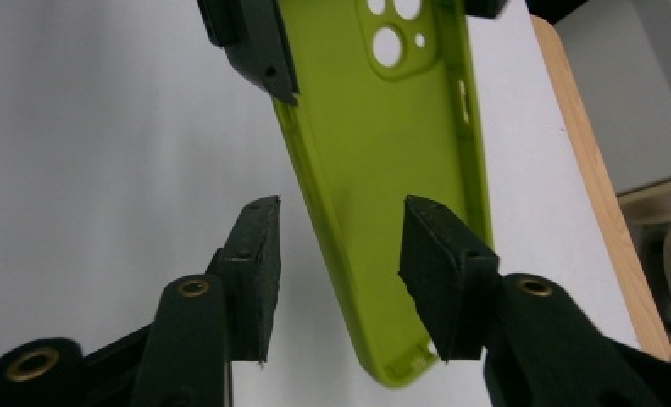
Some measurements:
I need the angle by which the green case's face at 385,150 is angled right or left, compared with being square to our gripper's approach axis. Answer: 28 degrees right
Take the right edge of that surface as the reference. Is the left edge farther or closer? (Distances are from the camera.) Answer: closer
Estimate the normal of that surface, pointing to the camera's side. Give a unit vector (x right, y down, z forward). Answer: x=0.52, y=0.13, z=-0.84
